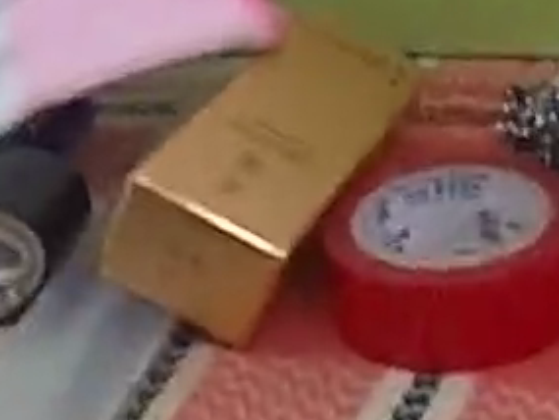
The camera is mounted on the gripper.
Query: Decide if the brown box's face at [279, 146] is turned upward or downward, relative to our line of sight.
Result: Upward
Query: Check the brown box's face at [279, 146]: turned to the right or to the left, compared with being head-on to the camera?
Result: To the right
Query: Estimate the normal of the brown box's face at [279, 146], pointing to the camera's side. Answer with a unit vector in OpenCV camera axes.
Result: x=0.27, y=-0.74, z=-0.62
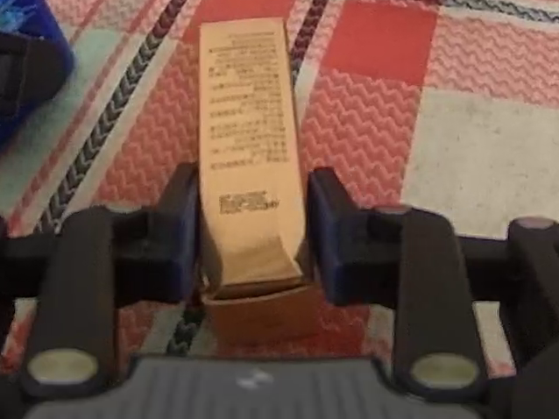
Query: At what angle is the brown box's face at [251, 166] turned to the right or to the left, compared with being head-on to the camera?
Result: To the left by 7 deg
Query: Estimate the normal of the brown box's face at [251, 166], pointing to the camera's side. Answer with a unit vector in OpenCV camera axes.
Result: x=-0.07, y=-0.52, z=-0.85
